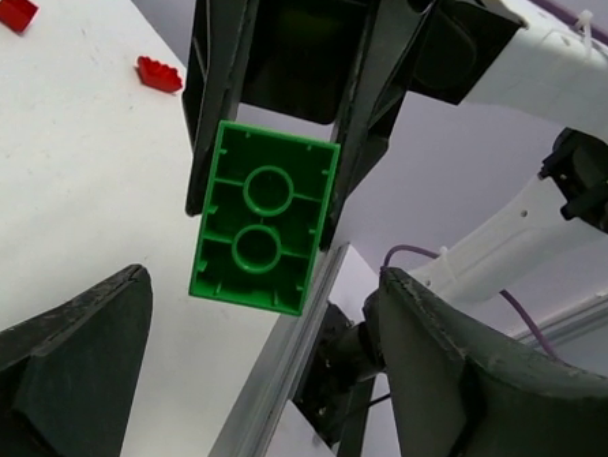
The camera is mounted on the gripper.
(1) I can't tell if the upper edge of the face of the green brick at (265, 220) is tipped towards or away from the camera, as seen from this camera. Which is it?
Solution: Towards the camera
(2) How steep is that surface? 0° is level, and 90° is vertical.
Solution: 69 degrees
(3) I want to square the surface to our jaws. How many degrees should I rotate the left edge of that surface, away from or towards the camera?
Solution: 0 degrees
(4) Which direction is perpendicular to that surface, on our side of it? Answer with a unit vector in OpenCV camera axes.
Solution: (0.04, 0.15, -0.99)
